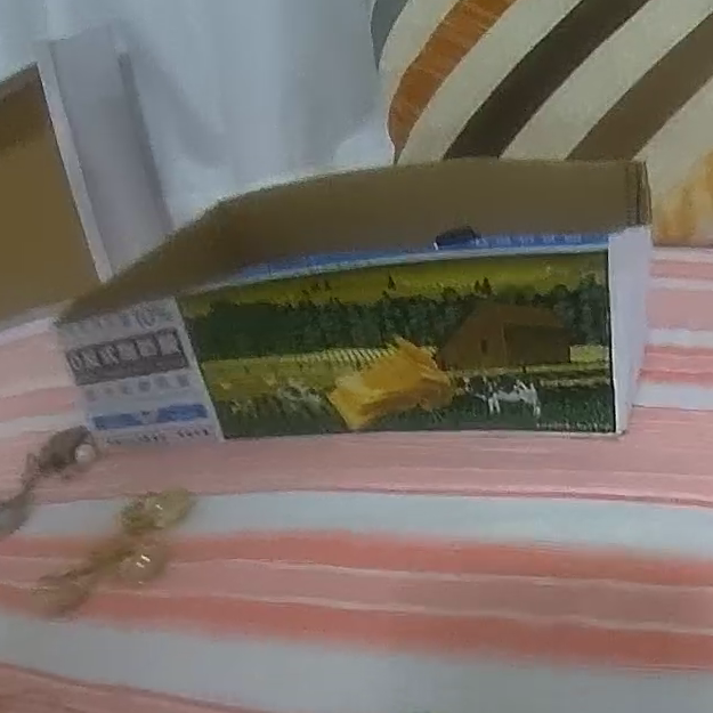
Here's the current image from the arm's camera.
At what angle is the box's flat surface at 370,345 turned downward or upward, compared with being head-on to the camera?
25 degrees downward.
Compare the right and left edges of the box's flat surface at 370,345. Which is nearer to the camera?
The right edge.
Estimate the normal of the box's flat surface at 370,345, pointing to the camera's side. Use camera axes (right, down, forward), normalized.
x=-0.32, y=0.42, z=-0.85
